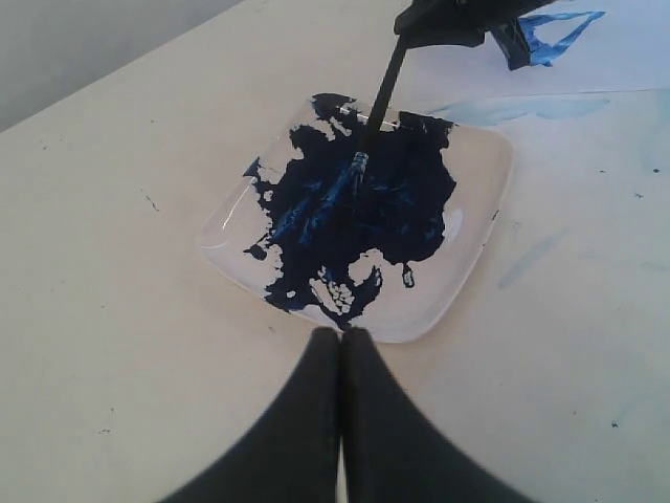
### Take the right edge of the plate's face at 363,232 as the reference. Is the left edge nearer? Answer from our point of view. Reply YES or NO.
NO

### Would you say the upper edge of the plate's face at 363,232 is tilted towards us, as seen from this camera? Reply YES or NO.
NO

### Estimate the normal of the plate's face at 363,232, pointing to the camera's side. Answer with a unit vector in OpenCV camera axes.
(-0.17, -0.53, -0.83)

